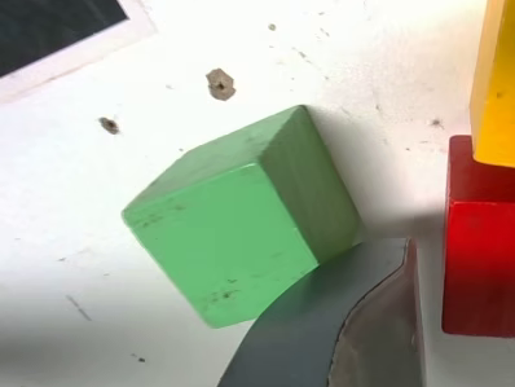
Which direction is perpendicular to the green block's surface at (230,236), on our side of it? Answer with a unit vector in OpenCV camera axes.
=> [-0.32, 0.39, -0.87]
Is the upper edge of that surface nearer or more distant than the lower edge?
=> nearer
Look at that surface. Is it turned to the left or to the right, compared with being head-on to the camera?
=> left
